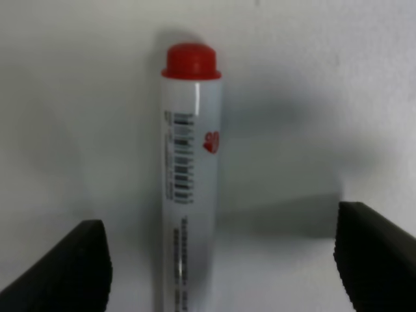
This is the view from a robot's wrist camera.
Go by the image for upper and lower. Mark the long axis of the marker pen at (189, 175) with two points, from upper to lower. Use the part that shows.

(190, 43) and (188, 311)

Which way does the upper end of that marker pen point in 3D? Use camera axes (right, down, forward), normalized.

(0.02, -0.94, -0.35)

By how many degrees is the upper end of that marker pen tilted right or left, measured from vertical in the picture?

0 degrees

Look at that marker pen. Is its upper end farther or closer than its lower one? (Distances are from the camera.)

closer

